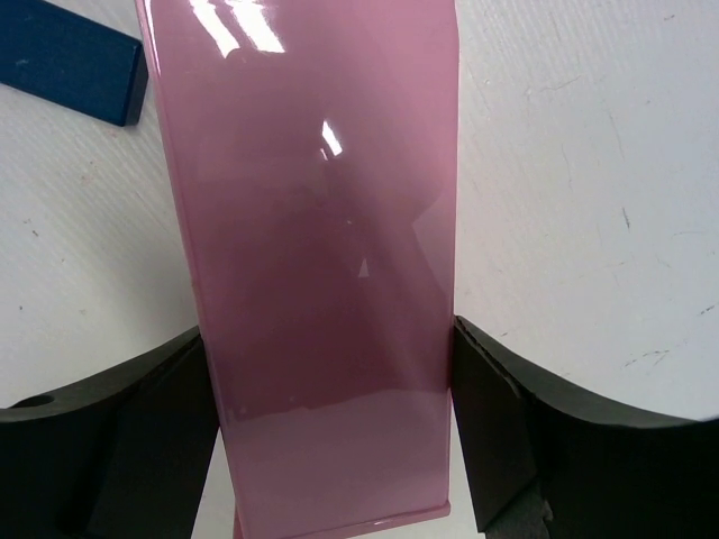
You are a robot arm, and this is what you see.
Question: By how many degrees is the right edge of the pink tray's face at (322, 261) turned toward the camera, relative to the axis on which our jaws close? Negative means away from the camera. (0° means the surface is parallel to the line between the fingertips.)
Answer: -12

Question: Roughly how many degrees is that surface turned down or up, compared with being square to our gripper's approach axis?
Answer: 32° up

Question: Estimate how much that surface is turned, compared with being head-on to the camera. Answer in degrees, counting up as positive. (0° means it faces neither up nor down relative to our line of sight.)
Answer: -16

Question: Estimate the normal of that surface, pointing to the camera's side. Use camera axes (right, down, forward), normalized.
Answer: (0.20, 0.30, -0.93)

